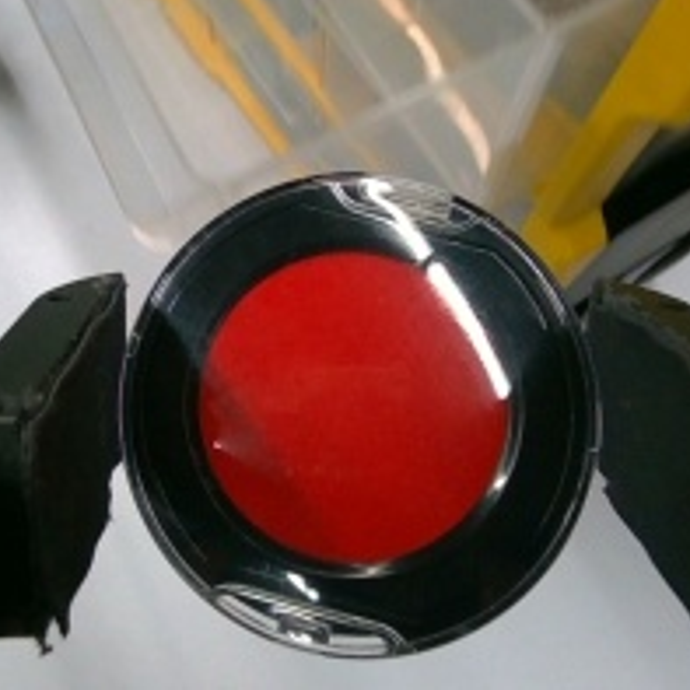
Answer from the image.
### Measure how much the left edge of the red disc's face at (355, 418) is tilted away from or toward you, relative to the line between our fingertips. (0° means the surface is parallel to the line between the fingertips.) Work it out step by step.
Normal (right, down, forward): x=0.06, y=-0.12, z=-0.99
Line between the fingertips: x=1.00, y=0.00, z=0.09
Result: away from me by 2 degrees

